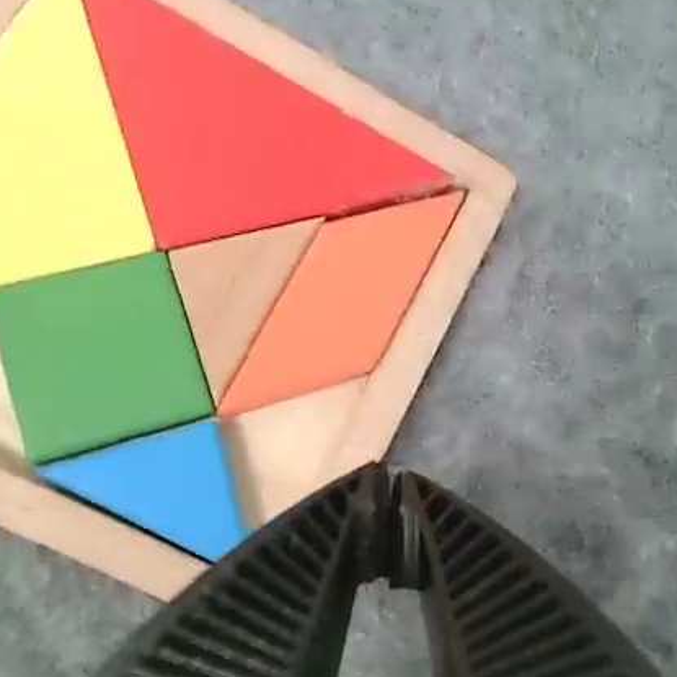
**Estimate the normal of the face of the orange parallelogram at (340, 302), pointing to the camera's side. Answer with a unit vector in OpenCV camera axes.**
x=0.12, y=-0.21, z=-0.97

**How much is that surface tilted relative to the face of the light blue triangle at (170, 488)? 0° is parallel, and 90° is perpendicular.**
2 deg

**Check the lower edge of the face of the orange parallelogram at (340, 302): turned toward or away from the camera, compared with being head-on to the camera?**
Toward

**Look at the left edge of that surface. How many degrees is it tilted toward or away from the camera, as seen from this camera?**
7 deg toward

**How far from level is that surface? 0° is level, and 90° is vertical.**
1 deg

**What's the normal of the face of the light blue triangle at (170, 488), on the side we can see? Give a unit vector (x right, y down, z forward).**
x=0.11, y=-0.18, z=-0.98

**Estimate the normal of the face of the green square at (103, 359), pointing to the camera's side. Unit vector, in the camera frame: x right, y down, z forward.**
x=0.06, y=-0.19, z=-0.98

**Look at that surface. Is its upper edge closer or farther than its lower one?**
Farther

